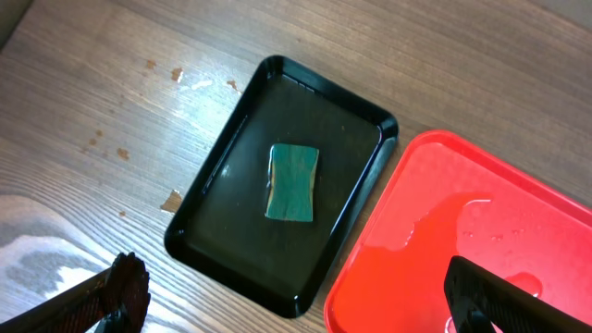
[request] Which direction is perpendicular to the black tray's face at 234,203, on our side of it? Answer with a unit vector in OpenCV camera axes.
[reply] (0.03, -0.07, -1.00)
